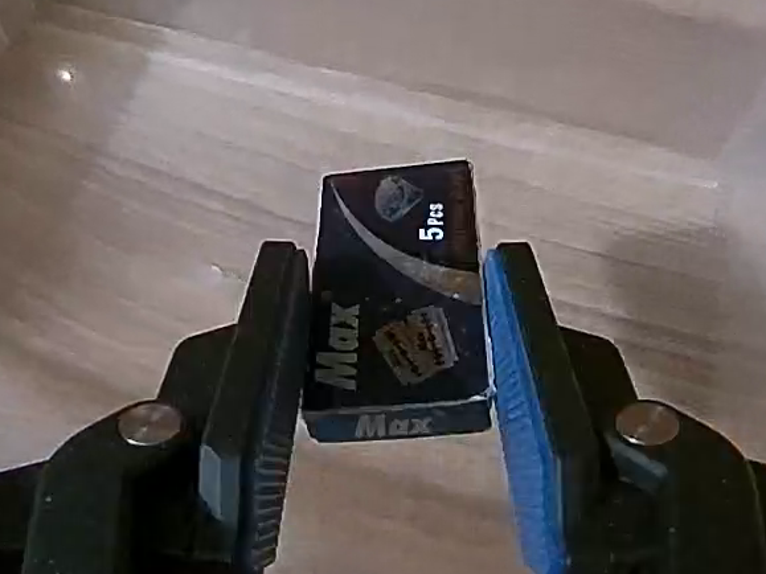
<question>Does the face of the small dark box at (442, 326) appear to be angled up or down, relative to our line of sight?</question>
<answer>Up</answer>
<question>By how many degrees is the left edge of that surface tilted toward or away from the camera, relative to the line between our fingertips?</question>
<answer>3° away from the camera</answer>
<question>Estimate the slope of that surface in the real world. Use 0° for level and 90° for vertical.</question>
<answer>11°</answer>
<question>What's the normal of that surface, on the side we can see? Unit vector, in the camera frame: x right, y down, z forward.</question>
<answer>x=-0.05, y=-0.57, z=-0.82</answer>
